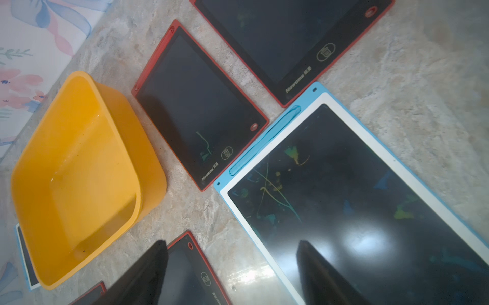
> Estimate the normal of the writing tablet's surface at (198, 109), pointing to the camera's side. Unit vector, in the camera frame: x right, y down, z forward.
[-0.32, 0.03, -0.95]
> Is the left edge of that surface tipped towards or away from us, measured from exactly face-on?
Away.
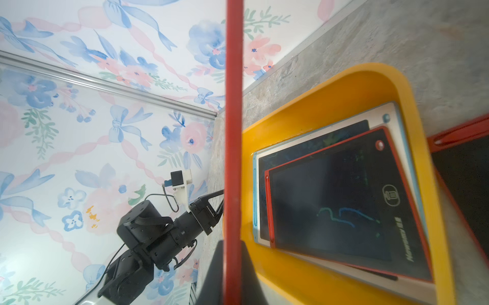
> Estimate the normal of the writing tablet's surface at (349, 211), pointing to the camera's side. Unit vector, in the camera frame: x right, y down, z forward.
[-0.86, -0.14, -0.50]
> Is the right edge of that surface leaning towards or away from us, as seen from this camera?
Towards.
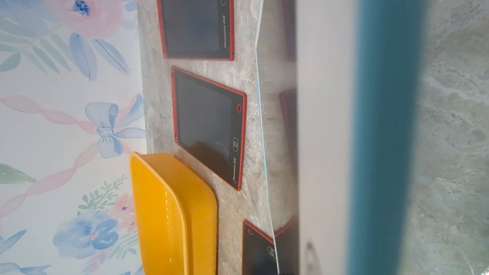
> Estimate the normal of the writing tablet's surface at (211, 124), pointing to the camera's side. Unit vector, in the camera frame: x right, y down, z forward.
[-0.80, 0.15, -0.58]
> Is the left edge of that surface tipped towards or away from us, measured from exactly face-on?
Away.
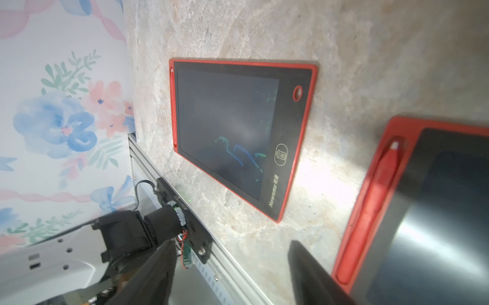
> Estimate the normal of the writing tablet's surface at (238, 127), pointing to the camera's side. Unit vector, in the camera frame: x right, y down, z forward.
[-0.67, 0.23, -0.71]
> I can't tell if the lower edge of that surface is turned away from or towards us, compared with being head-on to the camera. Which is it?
Away.
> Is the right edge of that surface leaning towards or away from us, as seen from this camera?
Towards.
